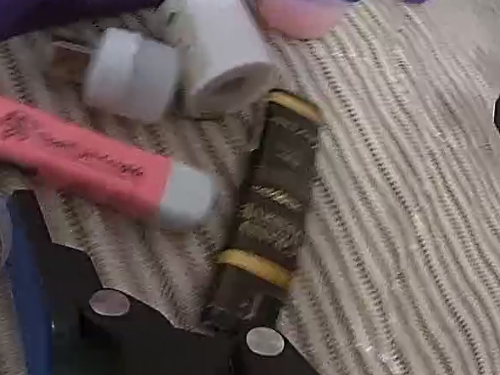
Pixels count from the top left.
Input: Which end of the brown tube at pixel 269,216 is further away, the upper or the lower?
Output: upper
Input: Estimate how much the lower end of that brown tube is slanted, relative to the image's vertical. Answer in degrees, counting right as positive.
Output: -15
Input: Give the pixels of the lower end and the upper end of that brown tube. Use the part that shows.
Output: 230,336 and 295,92
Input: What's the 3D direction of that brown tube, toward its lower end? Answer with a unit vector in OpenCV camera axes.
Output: (-0.22, 0.81, -0.54)
